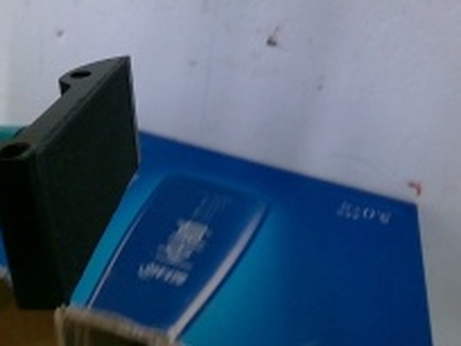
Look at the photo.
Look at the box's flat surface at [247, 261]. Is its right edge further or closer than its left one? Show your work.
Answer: Normal (right, down, forward): [0.17, -0.86, -0.49]
Result: Further.
